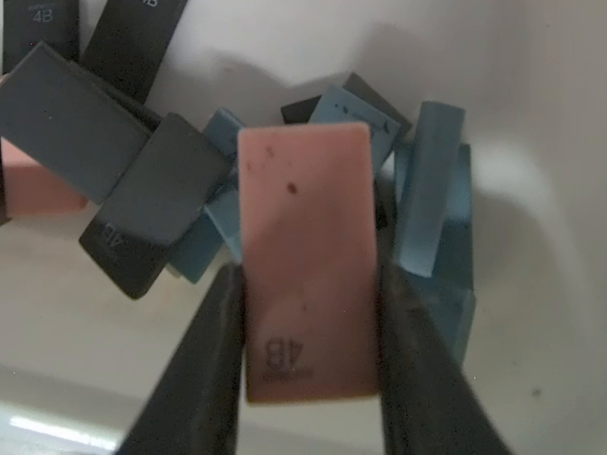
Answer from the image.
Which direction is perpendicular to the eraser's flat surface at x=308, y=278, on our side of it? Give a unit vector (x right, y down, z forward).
x=0.03, y=0.18, z=-0.98

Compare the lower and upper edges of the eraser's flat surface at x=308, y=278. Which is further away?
Lower

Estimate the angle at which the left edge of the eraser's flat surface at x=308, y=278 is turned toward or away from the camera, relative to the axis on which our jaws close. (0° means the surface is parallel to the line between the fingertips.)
Toward by 2°

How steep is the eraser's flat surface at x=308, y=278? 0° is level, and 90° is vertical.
6°

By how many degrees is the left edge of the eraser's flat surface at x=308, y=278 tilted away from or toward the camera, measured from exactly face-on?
Toward by 3°

